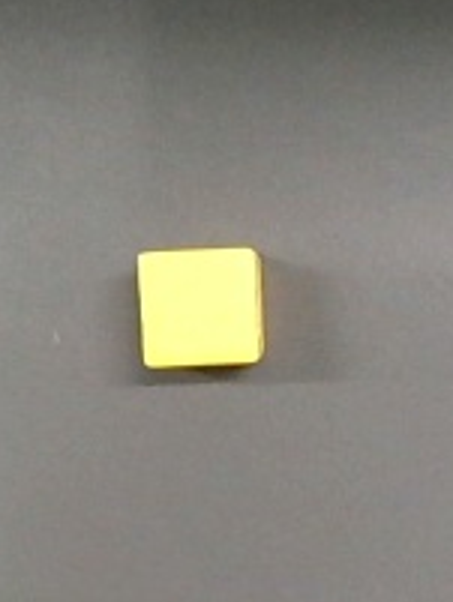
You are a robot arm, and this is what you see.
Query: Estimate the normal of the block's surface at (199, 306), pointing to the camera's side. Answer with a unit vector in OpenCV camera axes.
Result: x=-0.06, y=-0.07, z=-1.00
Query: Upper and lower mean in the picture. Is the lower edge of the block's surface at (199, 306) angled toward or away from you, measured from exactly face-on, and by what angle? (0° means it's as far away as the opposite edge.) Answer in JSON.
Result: {"direction": "toward", "degrees": 3}
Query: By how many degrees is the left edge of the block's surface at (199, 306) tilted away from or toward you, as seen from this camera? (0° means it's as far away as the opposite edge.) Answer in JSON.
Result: {"direction": "away", "degrees": 5}
